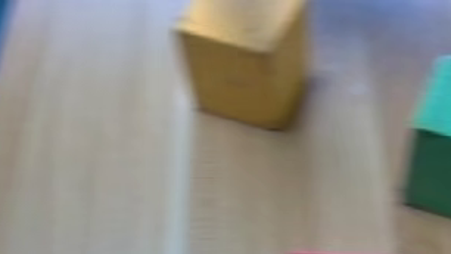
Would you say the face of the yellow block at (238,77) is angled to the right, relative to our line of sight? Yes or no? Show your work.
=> Normal (right, down, forward): (-0.42, 0.67, -0.61)
Result: No.
